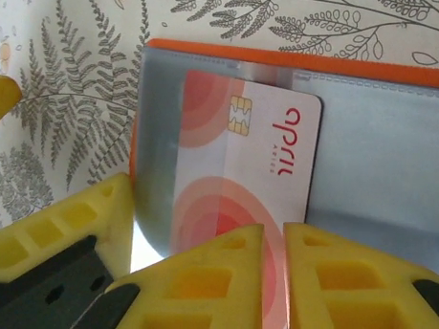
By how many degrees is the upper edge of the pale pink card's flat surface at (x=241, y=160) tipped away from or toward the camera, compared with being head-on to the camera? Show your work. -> Normal (right, down, forward): (-0.66, 0.17, -0.73)
Result: Toward by 12 degrees.
